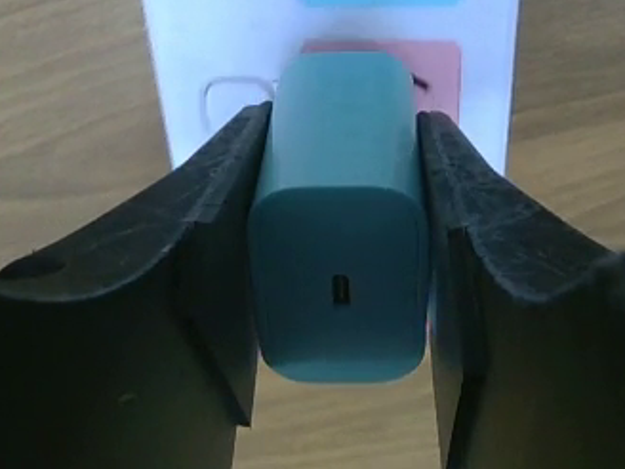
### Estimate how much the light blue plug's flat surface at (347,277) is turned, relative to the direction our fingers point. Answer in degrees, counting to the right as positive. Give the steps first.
Normal (right, down, forward): x=-0.12, y=0.60, z=-0.79
Fingers: x=0.04, y=-0.91, z=0.41
Result: -3

